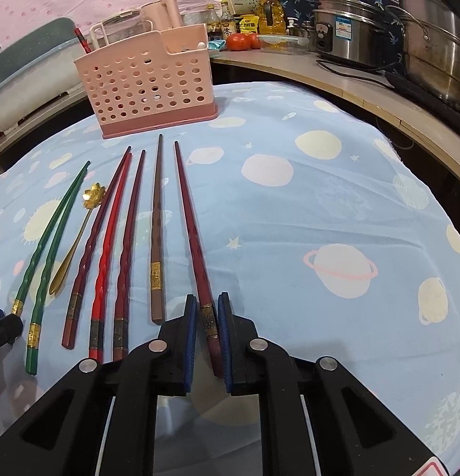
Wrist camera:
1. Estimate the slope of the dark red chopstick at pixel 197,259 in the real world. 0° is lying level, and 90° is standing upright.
1°
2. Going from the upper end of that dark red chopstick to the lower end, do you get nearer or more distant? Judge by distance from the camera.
nearer
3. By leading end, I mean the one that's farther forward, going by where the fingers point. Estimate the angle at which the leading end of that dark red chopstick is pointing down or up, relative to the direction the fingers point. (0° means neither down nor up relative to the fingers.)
up by 37°
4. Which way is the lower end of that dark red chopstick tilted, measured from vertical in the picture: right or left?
right
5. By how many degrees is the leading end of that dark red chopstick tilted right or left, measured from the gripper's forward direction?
left by 13°
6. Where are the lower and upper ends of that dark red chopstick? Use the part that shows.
221,377 and 176,141
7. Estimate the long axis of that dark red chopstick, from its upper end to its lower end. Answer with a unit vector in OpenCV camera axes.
x=0.24, y=0.76, z=-0.61
